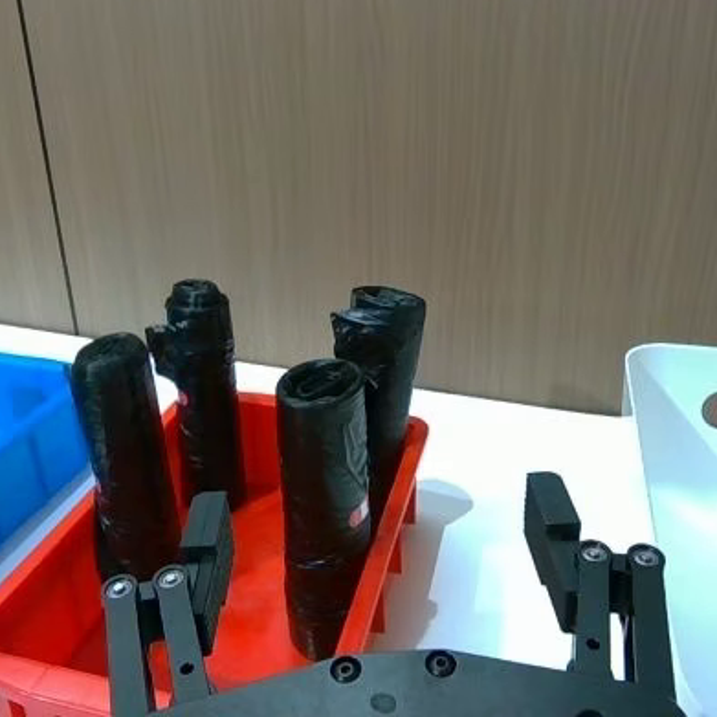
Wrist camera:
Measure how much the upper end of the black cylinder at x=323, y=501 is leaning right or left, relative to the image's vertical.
Right by 1 degree

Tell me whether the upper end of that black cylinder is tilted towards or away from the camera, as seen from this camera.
Towards the camera

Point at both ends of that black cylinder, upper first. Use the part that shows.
x=325, y=360 and x=320, y=659

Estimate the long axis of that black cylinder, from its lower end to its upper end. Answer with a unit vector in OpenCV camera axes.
[0.03, -0.89, -0.46]

